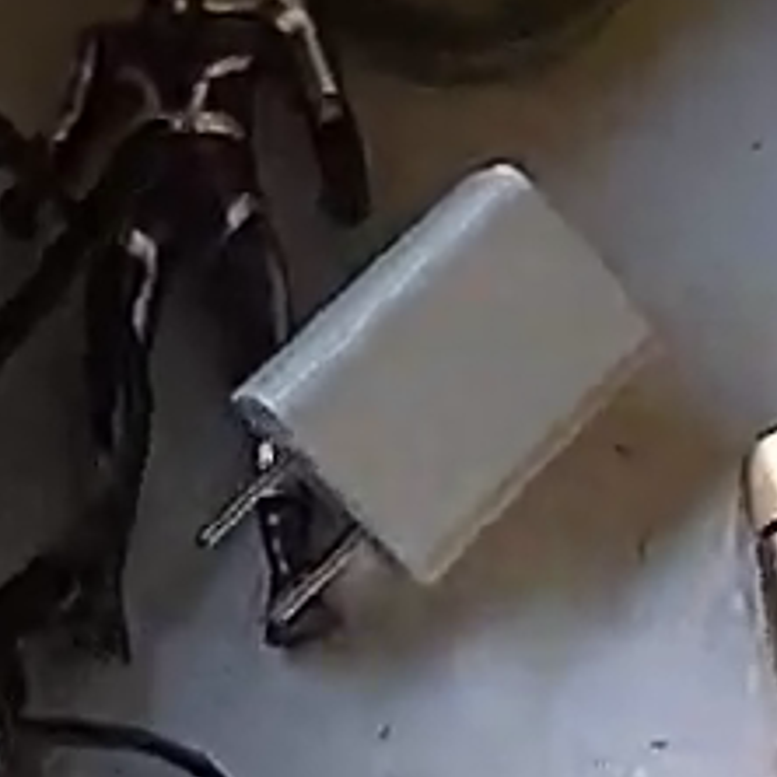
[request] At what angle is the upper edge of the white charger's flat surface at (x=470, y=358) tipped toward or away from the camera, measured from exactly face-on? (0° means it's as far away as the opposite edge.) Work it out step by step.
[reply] Normal (right, down, forward): [0.31, 0.09, -0.95]
Result: toward the camera by 5°
